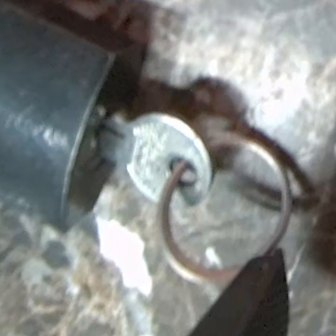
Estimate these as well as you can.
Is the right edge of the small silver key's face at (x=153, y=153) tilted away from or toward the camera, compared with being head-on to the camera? toward
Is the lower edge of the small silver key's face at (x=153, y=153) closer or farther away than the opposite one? farther away
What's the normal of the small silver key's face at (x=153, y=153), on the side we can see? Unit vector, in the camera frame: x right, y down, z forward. (-0.54, 0.52, -0.66)
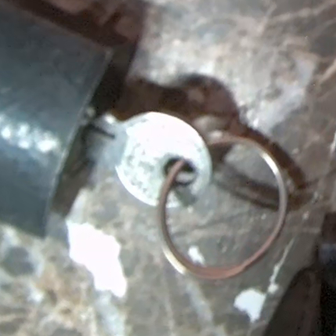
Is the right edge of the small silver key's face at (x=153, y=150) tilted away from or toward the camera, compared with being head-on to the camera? toward
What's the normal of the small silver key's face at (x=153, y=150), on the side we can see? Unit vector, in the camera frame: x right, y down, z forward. (-0.37, 0.52, -0.77)
